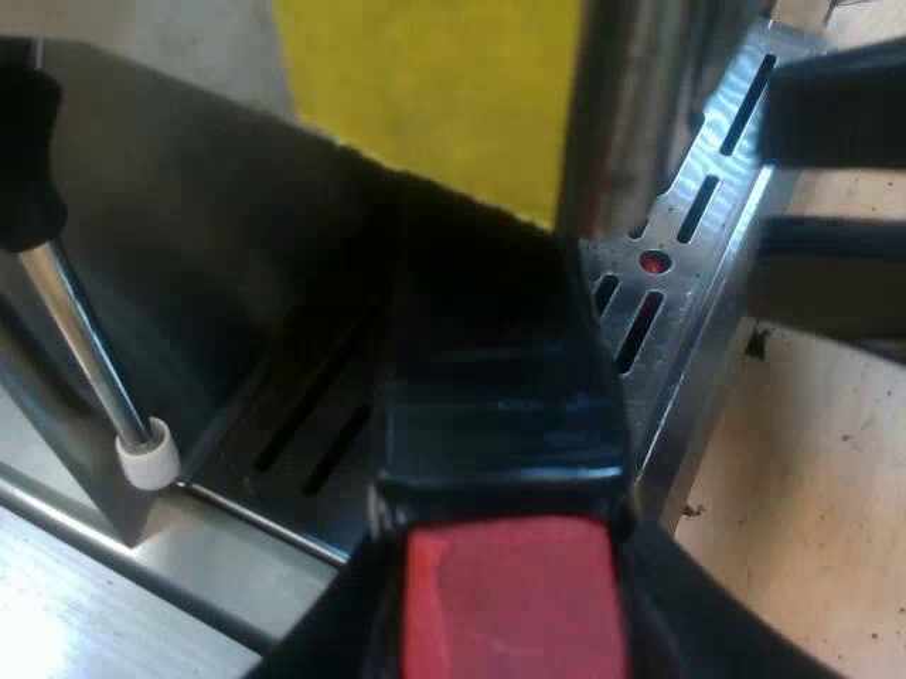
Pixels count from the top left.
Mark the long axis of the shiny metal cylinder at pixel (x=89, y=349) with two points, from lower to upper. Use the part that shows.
(x=140, y=446) and (x=35, y=246)
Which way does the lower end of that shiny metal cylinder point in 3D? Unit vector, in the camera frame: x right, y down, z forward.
[-0.02, 0.62, 0.79]
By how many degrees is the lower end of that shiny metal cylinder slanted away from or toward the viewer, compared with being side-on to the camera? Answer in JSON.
{"direction": "away", "degrees": 48}
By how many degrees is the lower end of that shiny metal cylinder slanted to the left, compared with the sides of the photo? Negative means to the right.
-28
